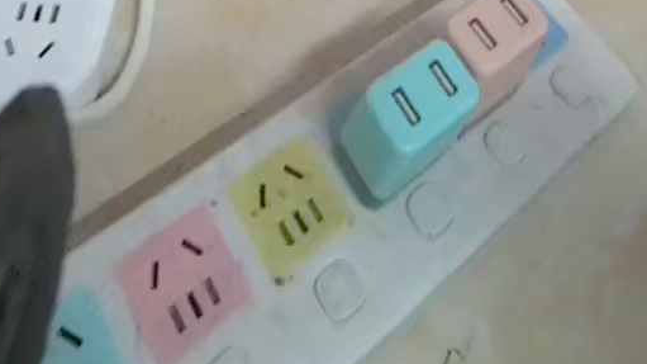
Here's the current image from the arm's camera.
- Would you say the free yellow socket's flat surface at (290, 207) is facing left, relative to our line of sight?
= no
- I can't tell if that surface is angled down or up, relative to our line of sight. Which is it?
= up
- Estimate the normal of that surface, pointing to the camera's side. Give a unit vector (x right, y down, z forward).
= [0.18, -0.42, -0.89]
